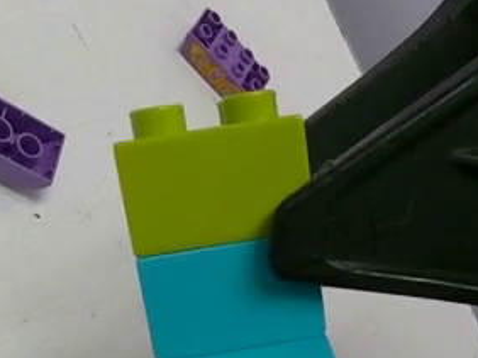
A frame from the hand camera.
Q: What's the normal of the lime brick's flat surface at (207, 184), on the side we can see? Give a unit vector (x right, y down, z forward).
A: [0.06, 0.07, -1.00]
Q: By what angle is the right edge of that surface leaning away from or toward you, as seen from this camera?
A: Away by 1 degree.
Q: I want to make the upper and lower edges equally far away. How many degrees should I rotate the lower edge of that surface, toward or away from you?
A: Turn it toward me by 4 degrees.
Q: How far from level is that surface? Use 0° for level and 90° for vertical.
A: 47 degrees.
